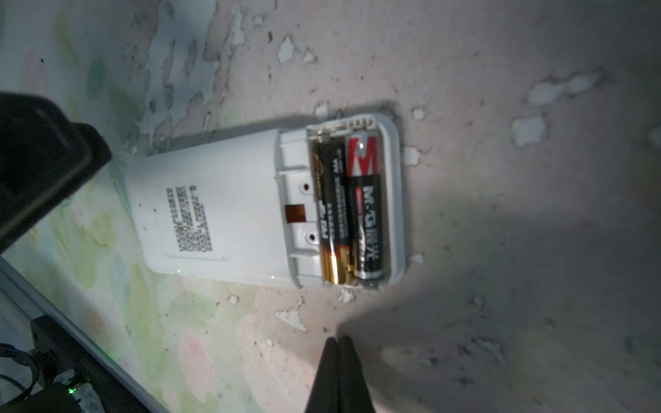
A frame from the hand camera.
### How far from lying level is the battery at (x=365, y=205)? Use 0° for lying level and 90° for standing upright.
2°

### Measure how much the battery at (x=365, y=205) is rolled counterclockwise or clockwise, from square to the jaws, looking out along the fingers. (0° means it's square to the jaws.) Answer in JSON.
{"direction": "CCW", "degrees": 6}

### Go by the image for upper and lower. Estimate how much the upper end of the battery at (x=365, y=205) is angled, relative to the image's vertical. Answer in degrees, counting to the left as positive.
4

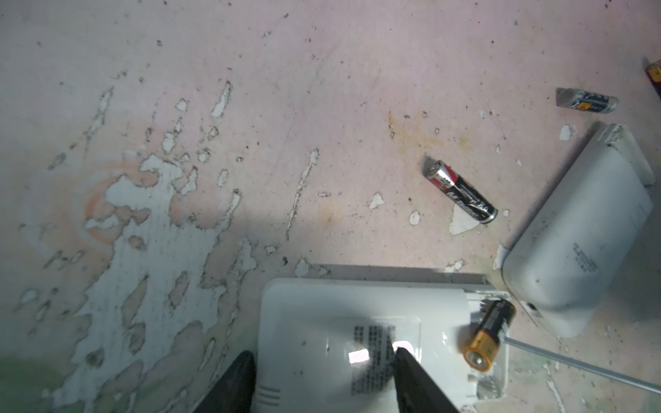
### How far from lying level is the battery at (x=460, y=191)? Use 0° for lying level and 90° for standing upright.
1°

